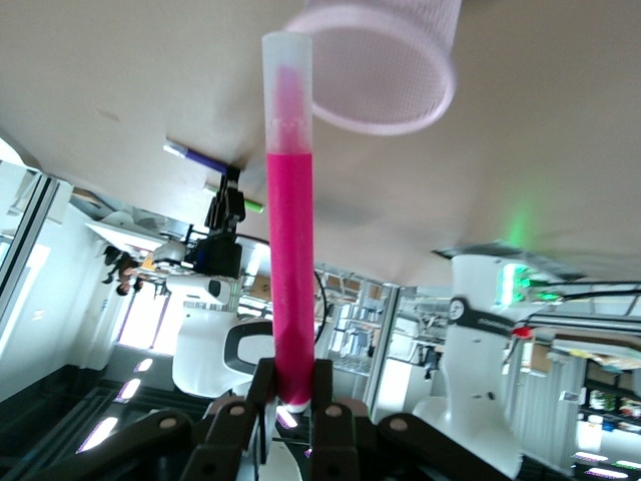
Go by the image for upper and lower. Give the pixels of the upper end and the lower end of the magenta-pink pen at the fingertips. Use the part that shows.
[286, 32] and [295, 411]

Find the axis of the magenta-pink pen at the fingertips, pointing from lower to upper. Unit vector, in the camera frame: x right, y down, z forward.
(0.00, -0.97, -0.24)

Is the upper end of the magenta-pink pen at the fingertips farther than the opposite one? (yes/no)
no

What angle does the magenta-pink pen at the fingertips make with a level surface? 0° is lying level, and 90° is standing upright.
61°

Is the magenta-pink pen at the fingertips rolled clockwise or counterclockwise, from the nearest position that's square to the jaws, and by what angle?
0°

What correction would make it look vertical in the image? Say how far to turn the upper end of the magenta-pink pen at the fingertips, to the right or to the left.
turn it right by 1°

